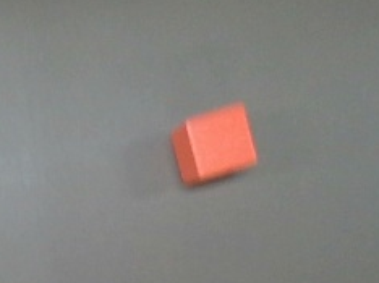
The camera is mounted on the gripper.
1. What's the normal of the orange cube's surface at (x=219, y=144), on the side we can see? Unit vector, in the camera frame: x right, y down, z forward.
x=0.23, y=-0.16, z=-0.96
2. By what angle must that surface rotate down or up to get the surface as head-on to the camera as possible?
Turn it down by 9°.
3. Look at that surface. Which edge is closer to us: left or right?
Left.
